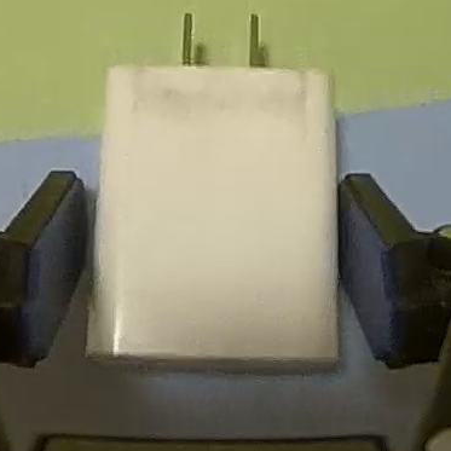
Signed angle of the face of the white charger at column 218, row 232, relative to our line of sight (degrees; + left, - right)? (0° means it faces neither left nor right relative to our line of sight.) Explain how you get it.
Normal (right, down, forward): [-0.01, -0.18, -0.98]
Result: 1
